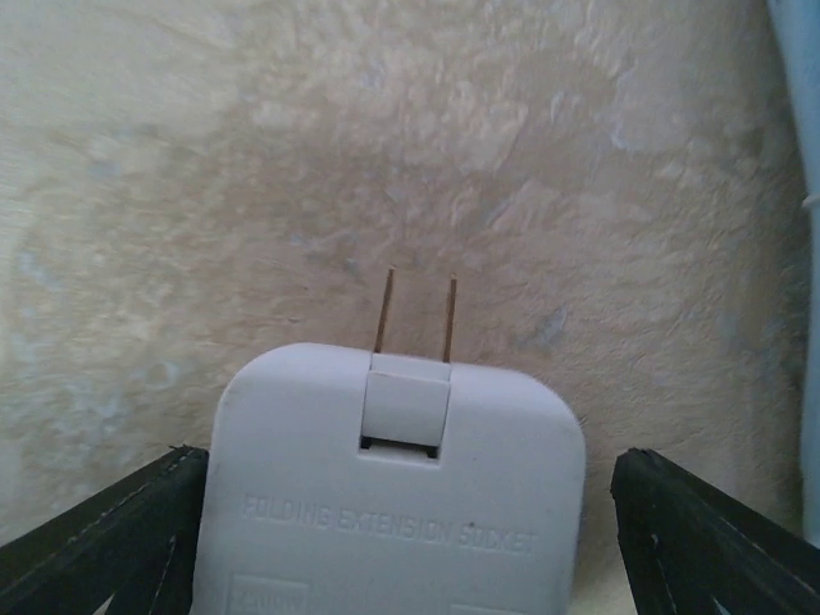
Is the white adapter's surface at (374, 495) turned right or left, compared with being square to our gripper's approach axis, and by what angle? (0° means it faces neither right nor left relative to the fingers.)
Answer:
left by 1°
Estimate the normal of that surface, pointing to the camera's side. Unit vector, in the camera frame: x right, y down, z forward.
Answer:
(-0.02, -0.08, -1.00)
